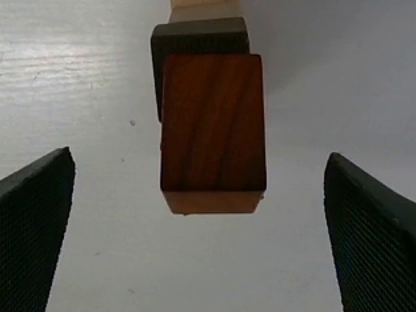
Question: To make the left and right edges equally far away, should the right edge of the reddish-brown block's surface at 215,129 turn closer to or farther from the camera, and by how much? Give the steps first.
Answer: Normal (right, down, forward): (-0.01, -0.03, -1.00)
Result: 0°

